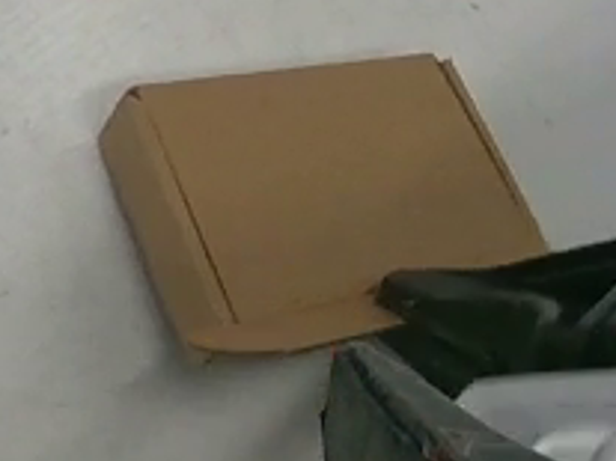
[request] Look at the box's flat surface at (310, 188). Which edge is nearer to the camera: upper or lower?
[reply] Lower
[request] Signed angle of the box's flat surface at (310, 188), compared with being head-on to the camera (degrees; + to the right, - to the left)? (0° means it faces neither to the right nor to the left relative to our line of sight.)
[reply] 33
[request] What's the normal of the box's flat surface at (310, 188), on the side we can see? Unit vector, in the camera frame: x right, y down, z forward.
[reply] x=0.50, y=-0.39, z=-0.77
